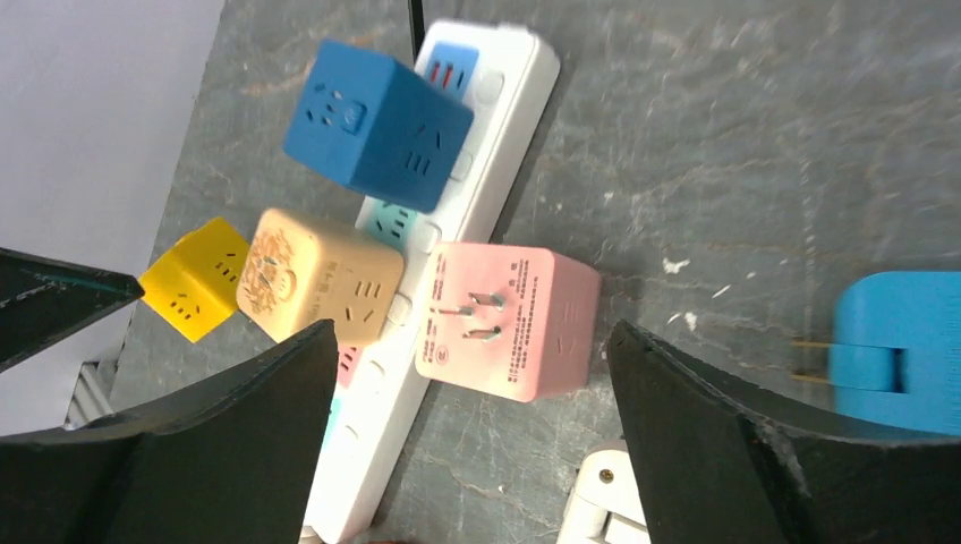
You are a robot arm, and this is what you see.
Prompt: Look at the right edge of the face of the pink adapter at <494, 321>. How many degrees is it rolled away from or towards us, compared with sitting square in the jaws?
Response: 32° towards.

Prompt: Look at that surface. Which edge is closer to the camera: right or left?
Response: Right.

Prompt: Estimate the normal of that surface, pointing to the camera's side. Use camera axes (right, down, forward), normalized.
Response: x=-0.53, y=-0.11, z=-0.84

